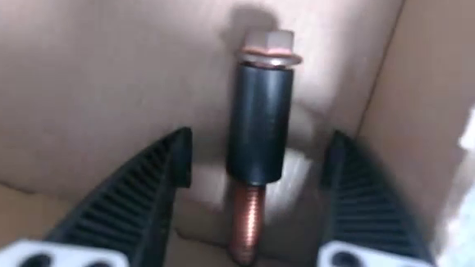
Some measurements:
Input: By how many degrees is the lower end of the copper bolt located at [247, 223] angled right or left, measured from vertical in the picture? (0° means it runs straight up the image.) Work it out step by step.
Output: Ends: lower [240, 265]; upper [252, 184]
Result: 9 degrees left
